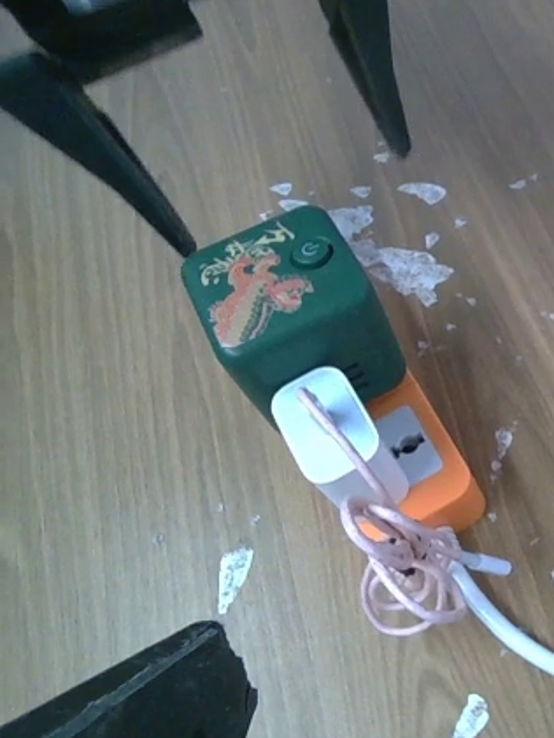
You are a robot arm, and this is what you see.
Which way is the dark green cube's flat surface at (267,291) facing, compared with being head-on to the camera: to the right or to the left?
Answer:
left
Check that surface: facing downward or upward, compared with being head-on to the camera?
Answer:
up
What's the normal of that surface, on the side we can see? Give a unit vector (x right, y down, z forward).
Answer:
x=-0.35, y=-0.54, z=-0.76
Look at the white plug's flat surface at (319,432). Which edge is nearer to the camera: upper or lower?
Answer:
lower
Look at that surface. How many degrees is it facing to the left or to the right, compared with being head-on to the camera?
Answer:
19° left
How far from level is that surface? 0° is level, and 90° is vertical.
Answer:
3°
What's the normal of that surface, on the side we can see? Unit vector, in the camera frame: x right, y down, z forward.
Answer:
x=-0.34, y=-0.52, z=-0.79
